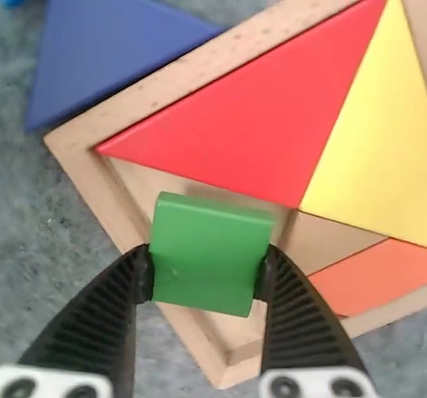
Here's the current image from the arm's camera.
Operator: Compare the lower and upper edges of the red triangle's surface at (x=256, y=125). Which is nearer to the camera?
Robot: upper
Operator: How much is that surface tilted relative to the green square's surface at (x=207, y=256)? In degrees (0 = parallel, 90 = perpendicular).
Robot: 6 degrees
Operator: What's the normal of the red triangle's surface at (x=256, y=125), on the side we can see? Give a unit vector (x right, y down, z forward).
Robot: (0.07, 0.37, -0.93)
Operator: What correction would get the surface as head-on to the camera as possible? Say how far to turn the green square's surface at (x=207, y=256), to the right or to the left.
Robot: turn it right by 3 degrees
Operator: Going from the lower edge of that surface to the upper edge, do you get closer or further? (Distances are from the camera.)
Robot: closer
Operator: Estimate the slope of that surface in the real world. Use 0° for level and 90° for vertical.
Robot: 7 degrees
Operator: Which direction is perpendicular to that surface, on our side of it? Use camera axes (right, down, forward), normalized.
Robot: (-0.04, 0.37, -0.93)
